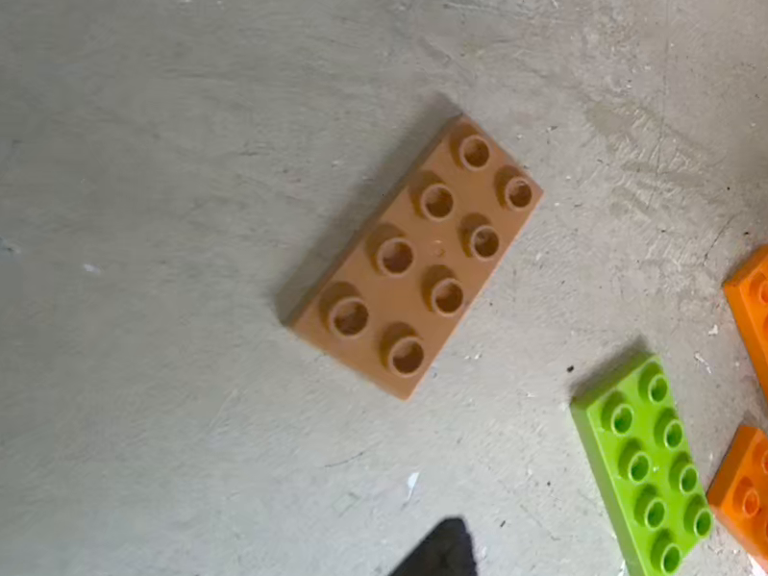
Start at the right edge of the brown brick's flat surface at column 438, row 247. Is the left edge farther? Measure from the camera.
no
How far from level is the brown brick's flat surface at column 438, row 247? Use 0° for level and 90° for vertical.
2°
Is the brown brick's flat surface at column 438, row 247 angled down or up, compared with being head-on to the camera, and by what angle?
3° up
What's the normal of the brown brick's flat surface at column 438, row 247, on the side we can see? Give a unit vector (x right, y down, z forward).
(0.30, 0.00, -0.95)
